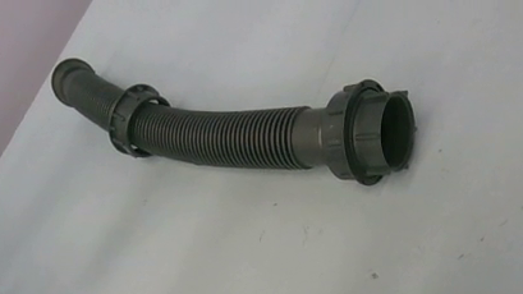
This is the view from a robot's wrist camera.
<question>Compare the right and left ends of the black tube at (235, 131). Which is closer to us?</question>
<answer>Right.</answer>
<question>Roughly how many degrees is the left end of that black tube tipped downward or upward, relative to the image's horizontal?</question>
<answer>6° up.</answer>
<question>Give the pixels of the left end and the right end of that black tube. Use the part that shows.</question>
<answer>(52, 114) and (411, 150)</answer>
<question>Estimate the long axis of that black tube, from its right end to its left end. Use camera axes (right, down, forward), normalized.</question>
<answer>[-0.75, -0.09, 0.65]</answer>
